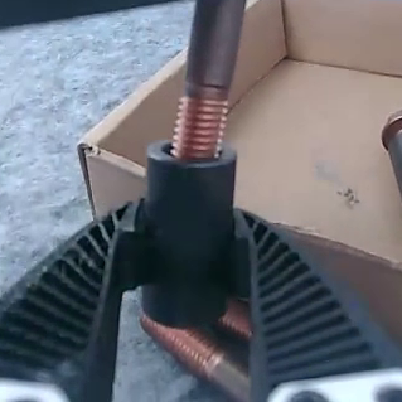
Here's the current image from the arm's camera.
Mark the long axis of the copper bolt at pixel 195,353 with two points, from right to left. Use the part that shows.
253,389 and 140,319
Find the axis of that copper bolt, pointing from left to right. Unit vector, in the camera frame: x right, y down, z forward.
[0.76, 0.30, -0.58]
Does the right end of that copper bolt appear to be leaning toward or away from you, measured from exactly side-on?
toward
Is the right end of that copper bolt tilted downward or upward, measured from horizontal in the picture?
down
